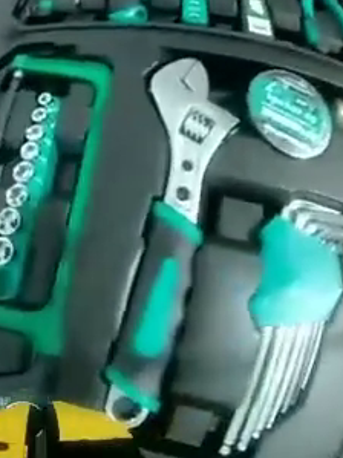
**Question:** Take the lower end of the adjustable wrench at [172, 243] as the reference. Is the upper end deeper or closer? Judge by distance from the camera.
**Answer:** Deeper

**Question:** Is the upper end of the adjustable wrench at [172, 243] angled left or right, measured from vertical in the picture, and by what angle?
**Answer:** Right by 12°

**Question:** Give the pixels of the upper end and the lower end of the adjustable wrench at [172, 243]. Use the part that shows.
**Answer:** [195, 59] and [118, 423]

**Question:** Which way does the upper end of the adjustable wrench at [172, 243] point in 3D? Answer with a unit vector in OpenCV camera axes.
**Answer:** (0.21, -0.96, 0.21)

